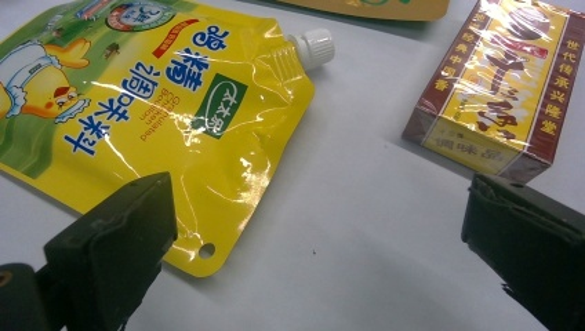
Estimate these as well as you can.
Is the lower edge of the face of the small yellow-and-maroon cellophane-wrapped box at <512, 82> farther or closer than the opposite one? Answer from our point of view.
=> Closer
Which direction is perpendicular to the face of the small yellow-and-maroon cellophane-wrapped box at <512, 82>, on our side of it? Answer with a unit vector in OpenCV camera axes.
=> (0.01, -0.51, -0.86)
